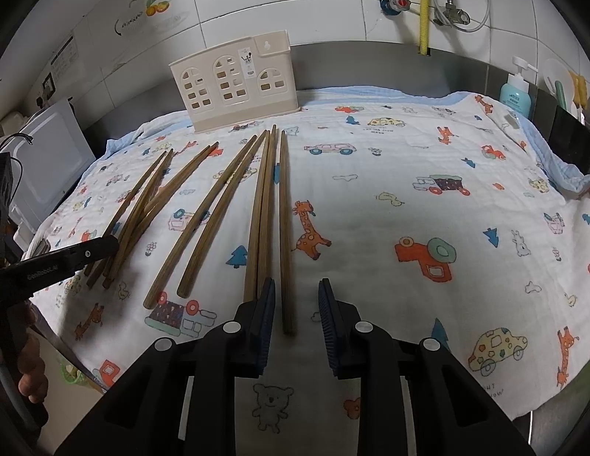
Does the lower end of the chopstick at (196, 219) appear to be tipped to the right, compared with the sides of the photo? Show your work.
Ends: lower (146, 308); upper (256, 136)
Result: no

